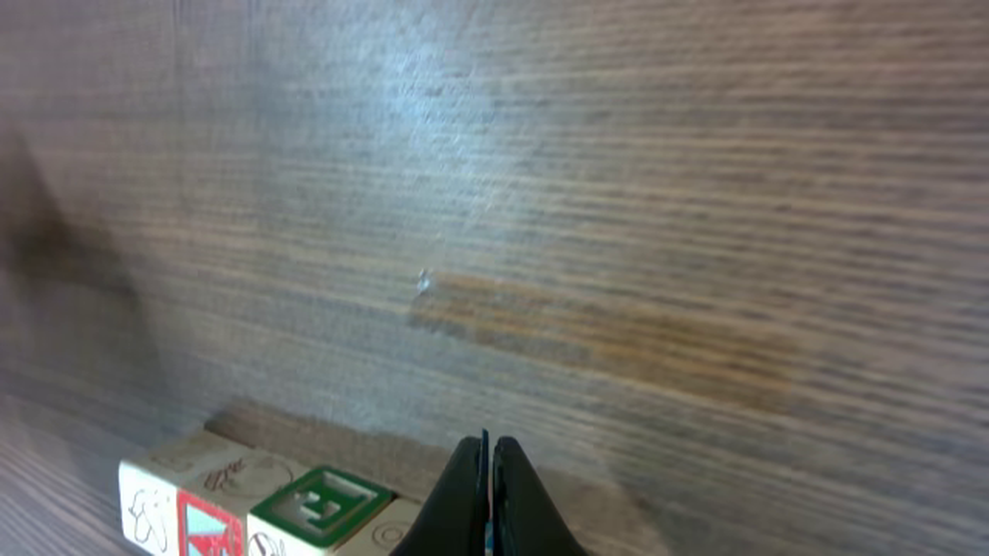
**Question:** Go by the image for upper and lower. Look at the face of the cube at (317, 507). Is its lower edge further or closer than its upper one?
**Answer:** closer

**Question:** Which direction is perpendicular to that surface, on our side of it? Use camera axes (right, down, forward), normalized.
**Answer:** x=0.07, y=-0.98, z=-0.20

